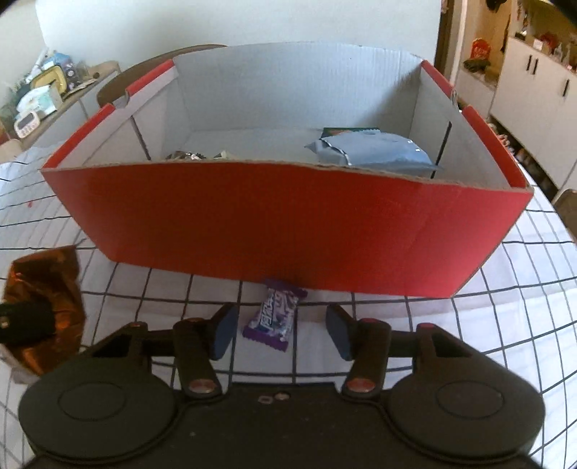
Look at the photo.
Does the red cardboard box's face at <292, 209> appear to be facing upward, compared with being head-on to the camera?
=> No.
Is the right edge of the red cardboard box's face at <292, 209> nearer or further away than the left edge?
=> Nearer.
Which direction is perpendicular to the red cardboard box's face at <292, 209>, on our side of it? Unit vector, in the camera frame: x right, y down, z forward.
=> x=-0.14, y=0.83, z=-0.54
